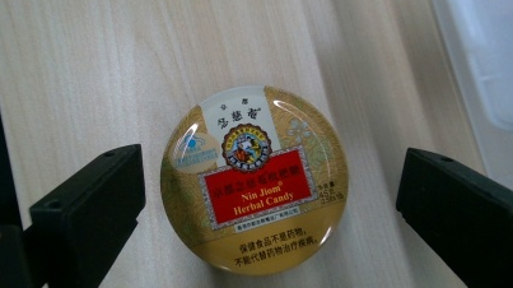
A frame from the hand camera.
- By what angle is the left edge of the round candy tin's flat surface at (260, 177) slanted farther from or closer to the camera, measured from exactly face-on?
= closer by 5°
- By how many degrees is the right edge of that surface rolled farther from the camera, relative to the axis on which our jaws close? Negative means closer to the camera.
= 1
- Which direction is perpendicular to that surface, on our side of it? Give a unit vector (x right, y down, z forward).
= x=0.08, y=-0.06, z=-1.00
